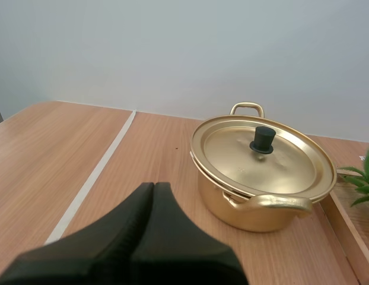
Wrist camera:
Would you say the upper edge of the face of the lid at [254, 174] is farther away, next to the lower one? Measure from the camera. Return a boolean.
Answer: true
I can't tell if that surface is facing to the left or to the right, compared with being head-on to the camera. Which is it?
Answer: right
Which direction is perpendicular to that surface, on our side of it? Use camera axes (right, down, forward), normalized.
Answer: x=0.11, y=-0.82, z=-0.56
